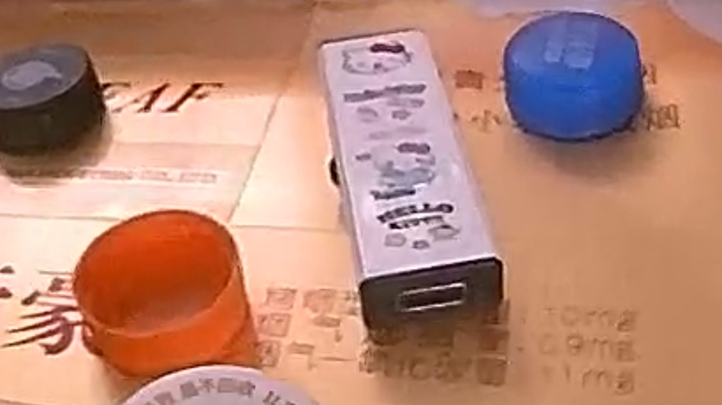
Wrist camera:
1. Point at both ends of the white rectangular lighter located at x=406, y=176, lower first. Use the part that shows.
x=441, y=322 and x=368, y=30
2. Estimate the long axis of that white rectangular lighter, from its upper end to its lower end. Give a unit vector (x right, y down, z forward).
(0.12, 0.64, -0.76)
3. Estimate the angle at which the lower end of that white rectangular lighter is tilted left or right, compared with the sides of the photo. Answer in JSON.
{"direction": "right", "degrees": 14}
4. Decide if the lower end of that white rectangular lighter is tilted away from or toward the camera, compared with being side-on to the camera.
Toward.
